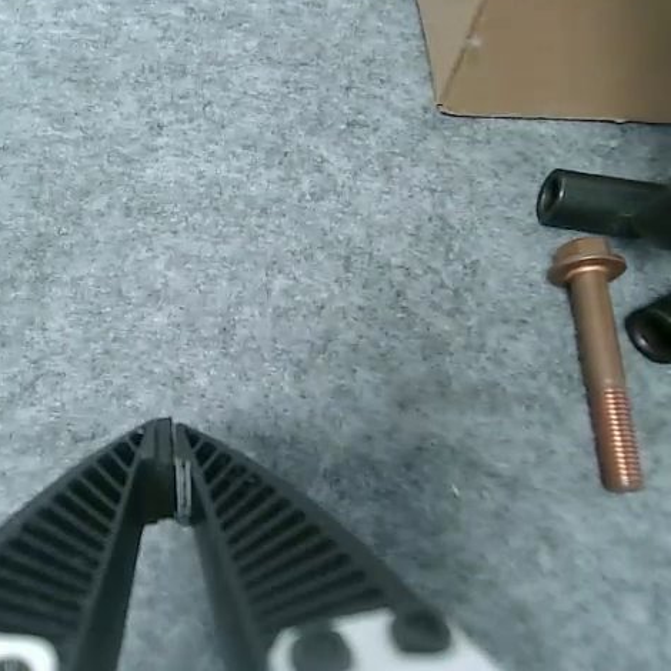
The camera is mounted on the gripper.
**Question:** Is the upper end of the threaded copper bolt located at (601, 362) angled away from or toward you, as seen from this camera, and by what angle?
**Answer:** away by 22 degrees

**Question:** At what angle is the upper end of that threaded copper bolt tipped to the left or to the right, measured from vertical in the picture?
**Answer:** left by 11 degrees

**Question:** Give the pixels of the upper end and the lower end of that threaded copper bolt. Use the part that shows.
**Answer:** (576, 239) and (627, 491)

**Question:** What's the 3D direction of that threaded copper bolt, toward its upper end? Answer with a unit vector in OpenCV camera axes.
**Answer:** x=-0.01, y=-0.90, z=0.43

